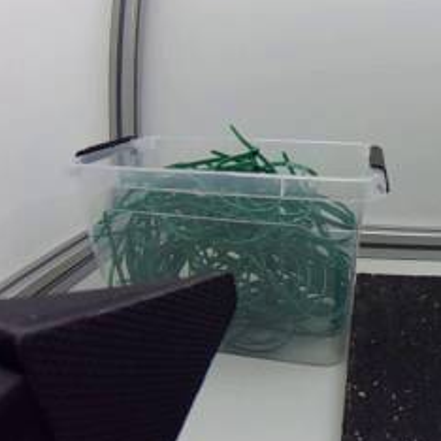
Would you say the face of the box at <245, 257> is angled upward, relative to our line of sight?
no
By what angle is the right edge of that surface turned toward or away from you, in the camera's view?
toward me by 19°
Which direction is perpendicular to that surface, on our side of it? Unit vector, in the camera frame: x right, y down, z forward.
(-0.34, 0.42, -0.84)
